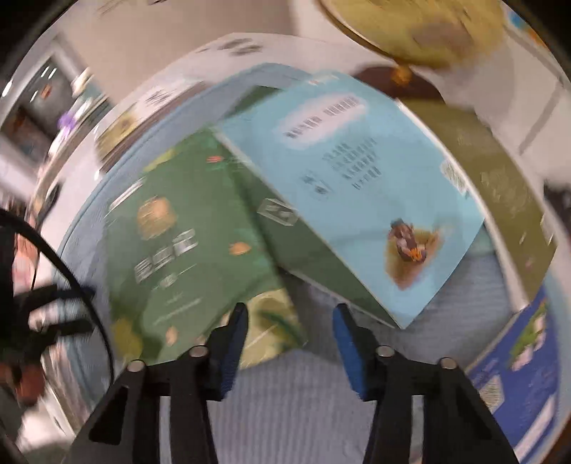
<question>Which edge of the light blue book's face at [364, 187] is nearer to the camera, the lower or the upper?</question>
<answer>lower</answer>
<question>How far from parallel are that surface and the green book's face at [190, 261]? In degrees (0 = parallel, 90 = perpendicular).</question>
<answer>3 degrees</answer>
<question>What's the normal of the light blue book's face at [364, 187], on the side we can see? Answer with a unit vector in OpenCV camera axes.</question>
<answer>[-0.15, -0.34, -0.93]</answer>
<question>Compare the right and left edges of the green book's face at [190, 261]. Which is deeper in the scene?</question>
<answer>left</answer>
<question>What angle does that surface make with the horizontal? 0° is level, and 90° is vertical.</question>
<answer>4 degrees</answer>
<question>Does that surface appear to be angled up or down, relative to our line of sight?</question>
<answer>up</answer>
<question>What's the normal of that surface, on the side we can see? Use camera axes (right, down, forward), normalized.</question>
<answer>[-0.20, -0.34, -0.92]</answer>
